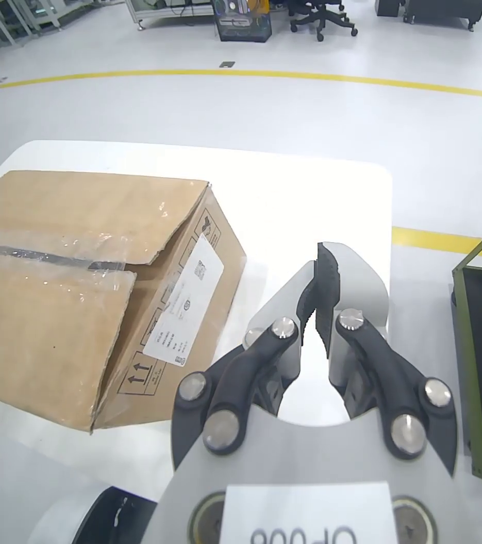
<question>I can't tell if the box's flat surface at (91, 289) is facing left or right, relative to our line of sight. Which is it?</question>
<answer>left</answer>
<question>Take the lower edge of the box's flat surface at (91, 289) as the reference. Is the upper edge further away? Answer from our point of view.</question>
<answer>yep</answer>
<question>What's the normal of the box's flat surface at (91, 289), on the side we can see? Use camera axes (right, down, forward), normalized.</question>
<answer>x=-0.30, y=-0.46, z=-0.84</answer>
